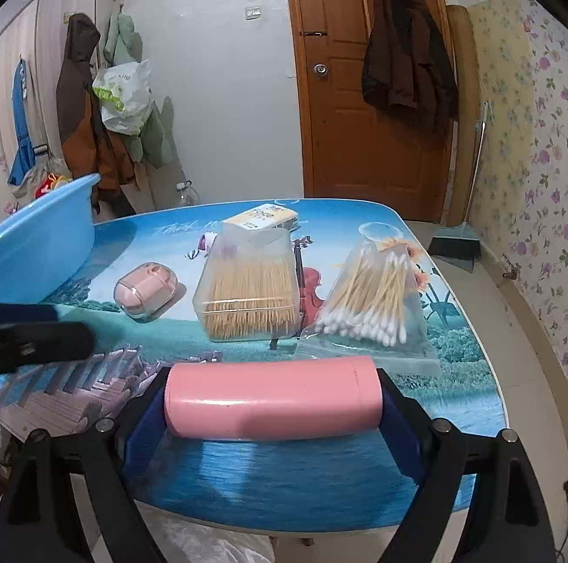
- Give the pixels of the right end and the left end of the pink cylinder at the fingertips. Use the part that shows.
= (x=381, y=390) and (x=164, y=402)
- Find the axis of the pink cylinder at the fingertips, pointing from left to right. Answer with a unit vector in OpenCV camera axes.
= [1.00, -0.08, 0.02]
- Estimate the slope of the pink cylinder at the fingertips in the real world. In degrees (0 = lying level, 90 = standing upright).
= 0 degrees.
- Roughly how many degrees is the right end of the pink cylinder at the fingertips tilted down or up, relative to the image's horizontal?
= Up by 3 degrees.
